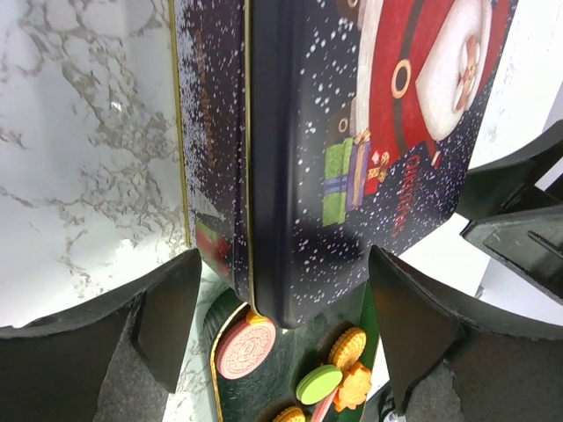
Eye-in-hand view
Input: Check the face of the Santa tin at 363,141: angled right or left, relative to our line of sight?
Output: right
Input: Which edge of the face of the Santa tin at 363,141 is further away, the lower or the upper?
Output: the lower edge
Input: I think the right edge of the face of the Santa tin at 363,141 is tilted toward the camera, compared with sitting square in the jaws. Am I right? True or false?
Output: false
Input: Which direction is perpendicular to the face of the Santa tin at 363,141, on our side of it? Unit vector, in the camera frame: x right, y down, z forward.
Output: x=0.69, y=0.36, z=-0.62
